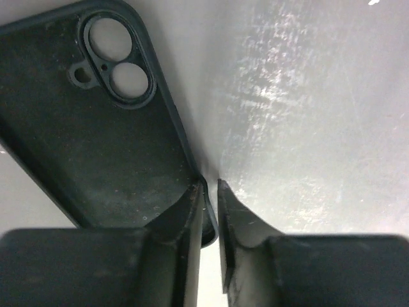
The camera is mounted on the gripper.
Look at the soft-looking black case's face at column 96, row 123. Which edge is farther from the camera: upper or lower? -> the lower edge
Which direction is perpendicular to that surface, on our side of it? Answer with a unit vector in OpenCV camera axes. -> (0.11, 0.57, -0.82)
